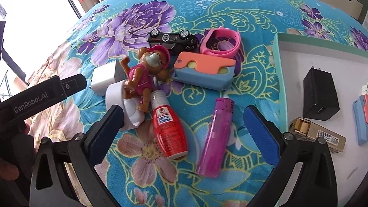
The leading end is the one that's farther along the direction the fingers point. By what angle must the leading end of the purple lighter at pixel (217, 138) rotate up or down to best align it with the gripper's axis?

Turn it down by 40°.

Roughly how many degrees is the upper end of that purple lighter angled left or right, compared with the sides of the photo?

Right by 13°.

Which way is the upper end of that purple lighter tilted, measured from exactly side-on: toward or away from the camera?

Away from the camera.

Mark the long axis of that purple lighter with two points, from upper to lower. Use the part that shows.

(225, 98) and (207, 176)

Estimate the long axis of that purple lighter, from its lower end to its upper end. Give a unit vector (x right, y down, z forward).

(0.28, -0.90, 0.33)

